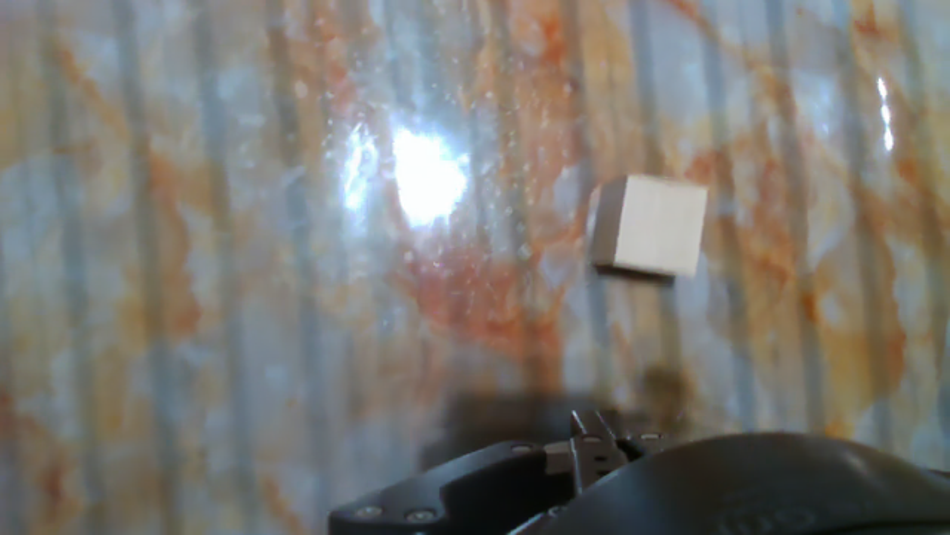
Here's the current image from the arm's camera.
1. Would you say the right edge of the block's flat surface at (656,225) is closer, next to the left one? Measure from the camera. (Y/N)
N
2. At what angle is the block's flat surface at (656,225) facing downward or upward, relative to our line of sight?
up by 5°
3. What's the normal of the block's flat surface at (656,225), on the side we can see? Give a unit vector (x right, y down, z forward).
[0.08, -0.03, -1.00]
